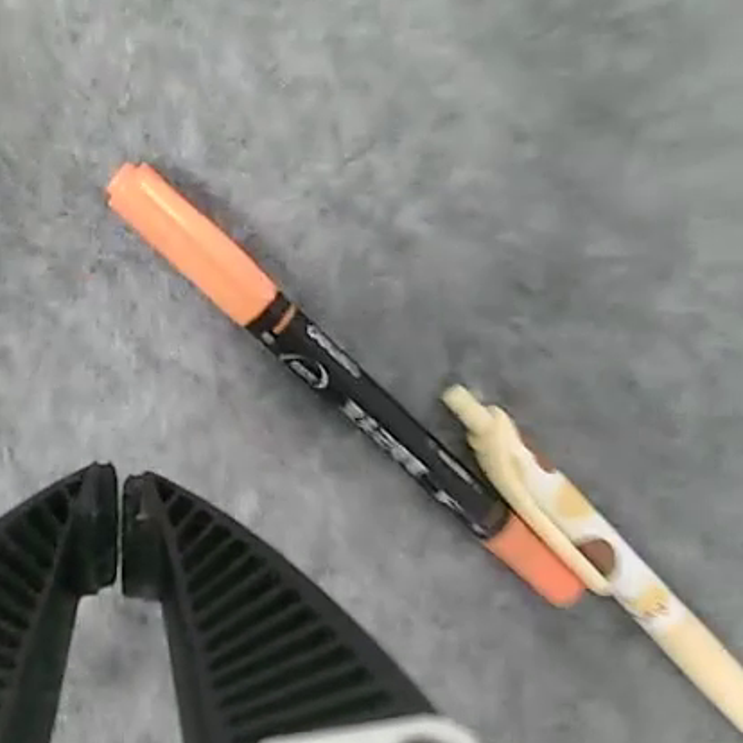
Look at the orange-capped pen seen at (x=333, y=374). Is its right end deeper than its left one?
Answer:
Yes
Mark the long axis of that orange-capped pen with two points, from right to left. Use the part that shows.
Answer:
(x=576, y=600) and (x=117, y=173)
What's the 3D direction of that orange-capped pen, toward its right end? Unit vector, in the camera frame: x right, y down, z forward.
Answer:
(0.67, 0.65, 0.36)
